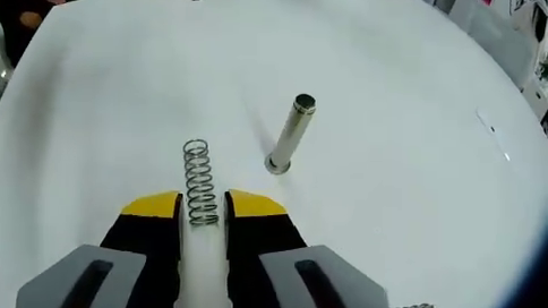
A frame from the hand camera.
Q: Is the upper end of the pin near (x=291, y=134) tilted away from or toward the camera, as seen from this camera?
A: toward the camera
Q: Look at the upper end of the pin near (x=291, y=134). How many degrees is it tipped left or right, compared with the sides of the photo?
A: right by 27°
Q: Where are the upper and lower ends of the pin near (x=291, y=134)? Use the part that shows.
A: (x=310, y=95) and (x=271, y=173)
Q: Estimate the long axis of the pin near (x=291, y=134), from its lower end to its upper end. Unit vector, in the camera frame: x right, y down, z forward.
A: x=0.26, y=-0.53, z=-0.81
